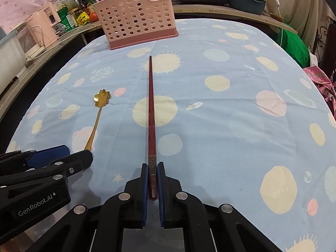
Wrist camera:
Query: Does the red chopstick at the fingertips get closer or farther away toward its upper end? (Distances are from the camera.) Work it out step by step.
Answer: Ends: upper x=150, y=55; lower x=153, y=200
Axis, lower to upper (right, down, forward): [-0.08, -0.79, 0.61]
Result: farther away
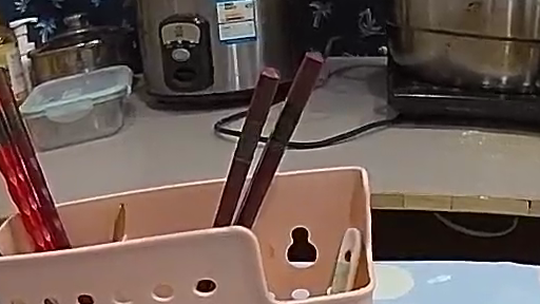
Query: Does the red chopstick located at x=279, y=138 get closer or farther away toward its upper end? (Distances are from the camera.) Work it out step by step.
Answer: Ends: upper x=317, y=53; lower x=243, y=225
Axis, lower to upper (right, down, forward): [0.36, -0.88, -0.31]
Result: closer
